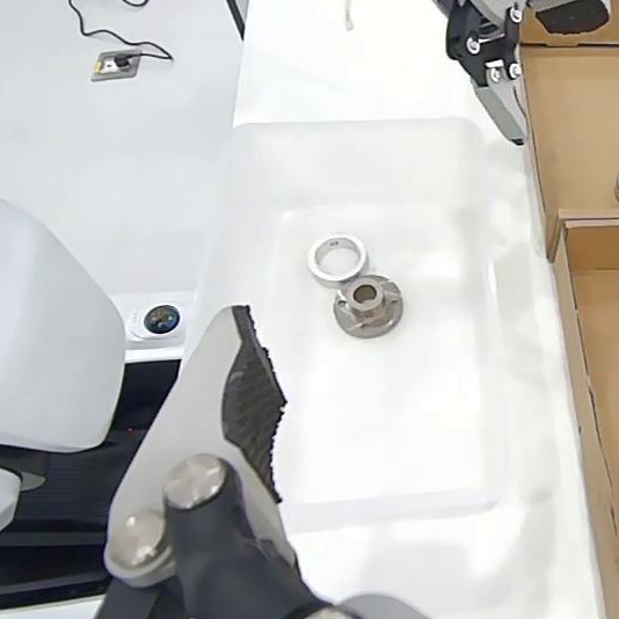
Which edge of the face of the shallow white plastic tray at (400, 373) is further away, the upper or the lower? upper
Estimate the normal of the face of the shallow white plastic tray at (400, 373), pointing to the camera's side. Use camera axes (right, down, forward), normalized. (-0.23, -0.46, -0.86)
